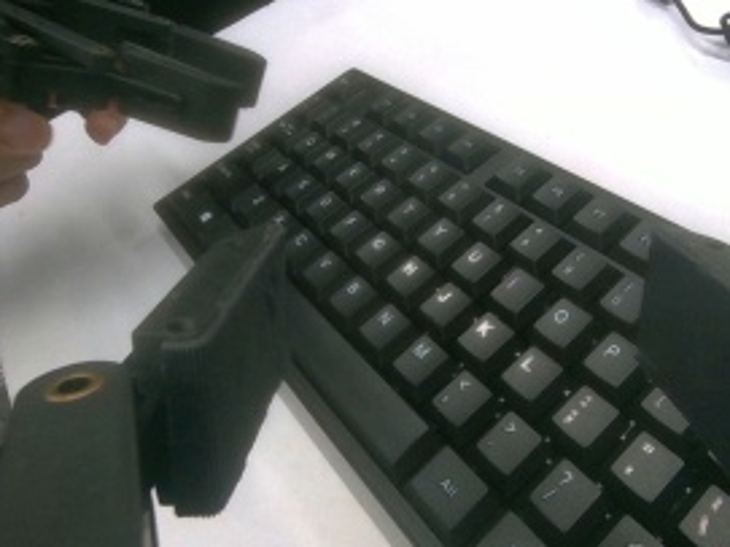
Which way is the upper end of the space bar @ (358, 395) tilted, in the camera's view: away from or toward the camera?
away
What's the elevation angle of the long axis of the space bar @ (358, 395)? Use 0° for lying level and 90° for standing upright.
2°
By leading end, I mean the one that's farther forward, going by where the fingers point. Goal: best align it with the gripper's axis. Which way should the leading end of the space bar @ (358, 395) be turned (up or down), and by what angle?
turn it down by 14°
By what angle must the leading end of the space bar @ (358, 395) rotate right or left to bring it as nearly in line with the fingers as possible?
turn it right by 38°
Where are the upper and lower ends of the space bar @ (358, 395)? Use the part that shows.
(302, 330) and (417, 463)
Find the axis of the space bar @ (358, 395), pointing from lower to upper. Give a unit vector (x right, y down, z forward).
[-0.55, -0.49, 0.68]
